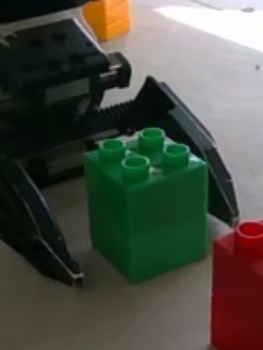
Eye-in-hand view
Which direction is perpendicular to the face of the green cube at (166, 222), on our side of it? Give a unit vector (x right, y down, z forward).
x=0.47, y=0.33, z=-0.82
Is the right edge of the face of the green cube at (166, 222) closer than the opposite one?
no
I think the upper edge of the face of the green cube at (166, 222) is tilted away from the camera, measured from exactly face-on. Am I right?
no
